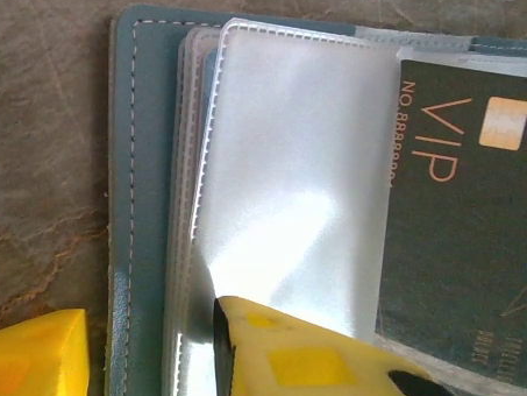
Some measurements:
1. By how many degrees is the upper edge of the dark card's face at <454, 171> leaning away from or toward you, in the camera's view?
11° toward
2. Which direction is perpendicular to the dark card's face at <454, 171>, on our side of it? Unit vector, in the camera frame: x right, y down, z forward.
(-0.04, 0.24, -0.97)
